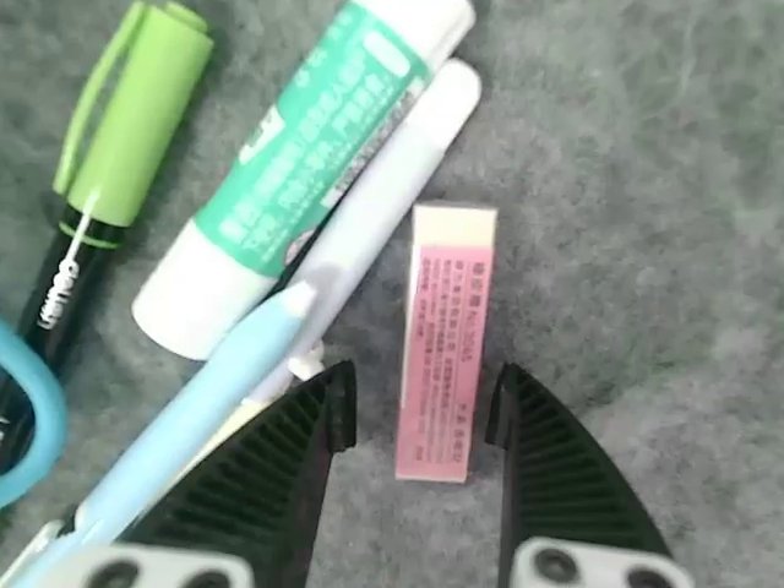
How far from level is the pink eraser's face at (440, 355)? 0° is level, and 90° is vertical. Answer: 1°.
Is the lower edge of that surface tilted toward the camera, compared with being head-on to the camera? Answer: No.
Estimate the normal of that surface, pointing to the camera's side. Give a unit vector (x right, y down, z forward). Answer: [0.02, 0.26, -0.97]
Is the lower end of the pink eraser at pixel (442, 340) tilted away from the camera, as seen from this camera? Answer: Yes.
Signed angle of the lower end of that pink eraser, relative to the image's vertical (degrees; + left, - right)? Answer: 6
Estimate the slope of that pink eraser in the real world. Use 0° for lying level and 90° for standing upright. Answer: 1°.
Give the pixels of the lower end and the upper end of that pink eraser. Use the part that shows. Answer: (427, 481) and (457, 205)
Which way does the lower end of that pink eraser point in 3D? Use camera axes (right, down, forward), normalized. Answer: [-0.08, 0.96, 0.26]
